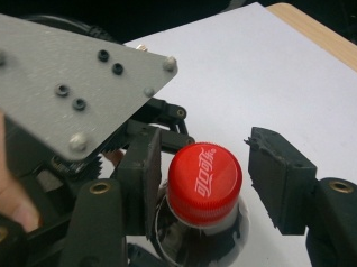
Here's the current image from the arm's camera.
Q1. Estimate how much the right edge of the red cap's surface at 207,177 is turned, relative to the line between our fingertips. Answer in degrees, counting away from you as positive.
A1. 3

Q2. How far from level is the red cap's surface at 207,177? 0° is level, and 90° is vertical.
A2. 7°

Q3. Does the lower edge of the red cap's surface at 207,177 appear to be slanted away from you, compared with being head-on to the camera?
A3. no

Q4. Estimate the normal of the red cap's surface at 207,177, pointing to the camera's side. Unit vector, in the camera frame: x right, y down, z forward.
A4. (0.03, -0.49, -0.87)

